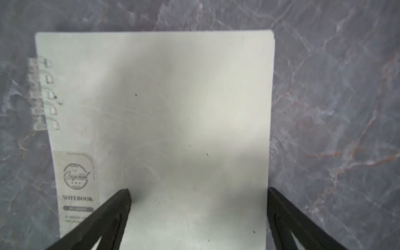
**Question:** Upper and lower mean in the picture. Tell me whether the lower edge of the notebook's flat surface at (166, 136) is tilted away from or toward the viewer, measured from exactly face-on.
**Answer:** away

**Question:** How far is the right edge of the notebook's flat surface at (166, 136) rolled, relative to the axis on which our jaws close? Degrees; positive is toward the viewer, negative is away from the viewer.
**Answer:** 3

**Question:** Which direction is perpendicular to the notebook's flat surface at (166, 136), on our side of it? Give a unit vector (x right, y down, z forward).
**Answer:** (-0.03, 0.09, -1.00)

